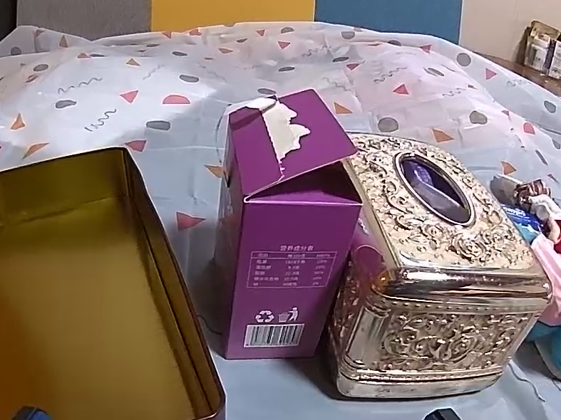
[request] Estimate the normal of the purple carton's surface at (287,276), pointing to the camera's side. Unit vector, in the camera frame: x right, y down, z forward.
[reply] (0.20, 0.54, -0.82)
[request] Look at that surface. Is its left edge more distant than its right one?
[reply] No.
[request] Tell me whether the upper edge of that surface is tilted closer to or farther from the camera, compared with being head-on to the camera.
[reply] Closer.
